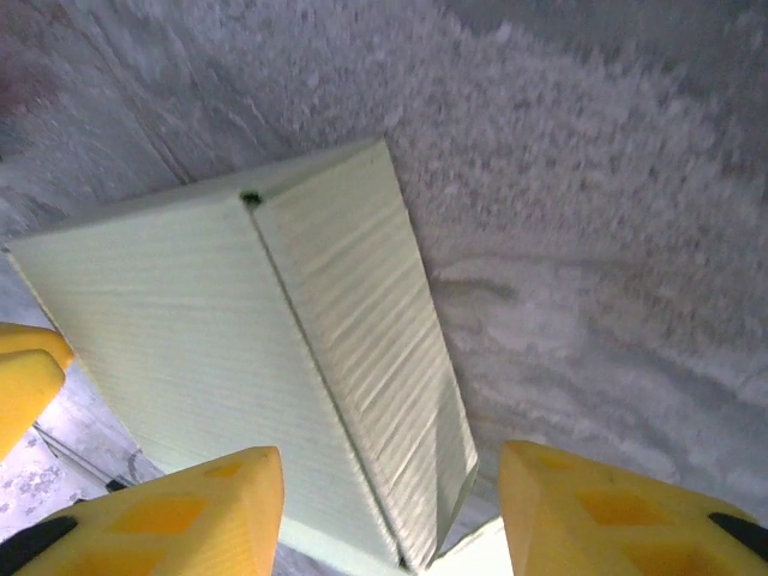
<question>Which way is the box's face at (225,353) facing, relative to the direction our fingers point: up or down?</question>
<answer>Down.</answer>
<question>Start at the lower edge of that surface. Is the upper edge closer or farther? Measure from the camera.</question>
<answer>Closer.</answer>
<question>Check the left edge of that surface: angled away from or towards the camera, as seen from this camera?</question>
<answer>Away.</answer>
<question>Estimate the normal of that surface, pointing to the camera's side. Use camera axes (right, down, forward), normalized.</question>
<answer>x=-0.54, y=0.47, z=-0.70</answer>
